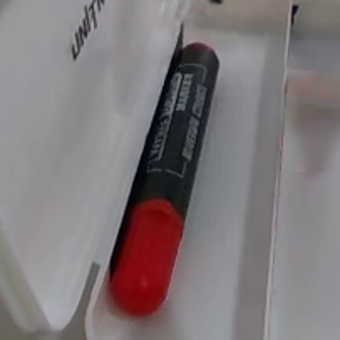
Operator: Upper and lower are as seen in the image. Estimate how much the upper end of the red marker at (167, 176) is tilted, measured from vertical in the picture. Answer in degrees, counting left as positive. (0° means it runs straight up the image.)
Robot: -13
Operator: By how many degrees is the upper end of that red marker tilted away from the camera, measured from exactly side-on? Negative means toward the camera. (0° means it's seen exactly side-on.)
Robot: 44
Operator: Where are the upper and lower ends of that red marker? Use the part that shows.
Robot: (199, 43) and (134, 314)
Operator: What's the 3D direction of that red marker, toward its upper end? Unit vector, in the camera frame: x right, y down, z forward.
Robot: (0.17, -0.71, 0.68)
